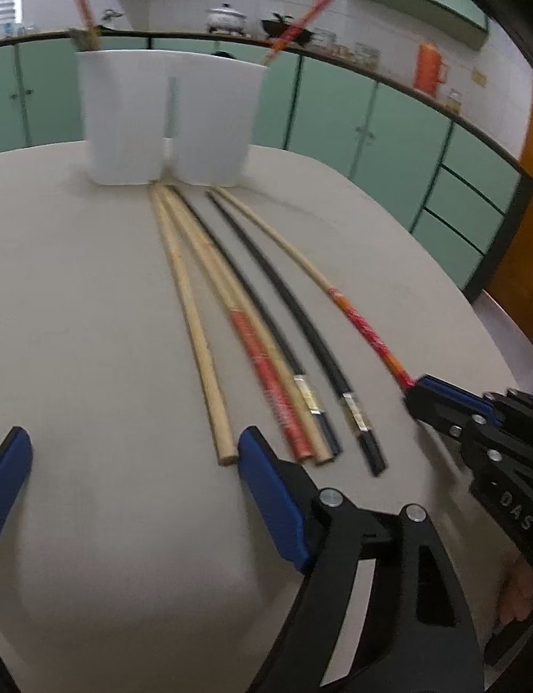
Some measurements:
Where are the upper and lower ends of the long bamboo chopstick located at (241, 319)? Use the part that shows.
(161, 185) and (305, 461)
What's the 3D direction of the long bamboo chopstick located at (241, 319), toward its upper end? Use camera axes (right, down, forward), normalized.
x=-0.41, y=-0.77, z=0.50
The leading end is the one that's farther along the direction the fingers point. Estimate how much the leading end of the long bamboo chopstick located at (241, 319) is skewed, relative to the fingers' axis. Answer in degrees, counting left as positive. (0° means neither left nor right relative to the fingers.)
13
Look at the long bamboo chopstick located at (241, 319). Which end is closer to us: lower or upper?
Lower
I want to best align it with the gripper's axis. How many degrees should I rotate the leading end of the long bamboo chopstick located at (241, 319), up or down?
Turn it down by 36 degrees
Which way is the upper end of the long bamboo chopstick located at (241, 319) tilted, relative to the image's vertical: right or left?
Left
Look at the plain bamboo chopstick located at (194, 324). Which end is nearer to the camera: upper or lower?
Lower
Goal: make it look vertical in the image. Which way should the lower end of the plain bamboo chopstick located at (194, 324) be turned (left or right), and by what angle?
Turn it left by 15 degrees
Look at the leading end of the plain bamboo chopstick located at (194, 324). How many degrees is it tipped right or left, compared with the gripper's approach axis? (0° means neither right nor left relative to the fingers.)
Left by 6 degrees
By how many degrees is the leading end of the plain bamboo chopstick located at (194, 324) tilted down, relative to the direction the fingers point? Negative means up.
-36
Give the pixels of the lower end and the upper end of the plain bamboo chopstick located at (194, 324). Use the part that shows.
(229, 464) and (151, 185)
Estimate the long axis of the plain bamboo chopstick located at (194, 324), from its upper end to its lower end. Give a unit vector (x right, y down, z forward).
x=0.32, y=0.78, z=-0.54
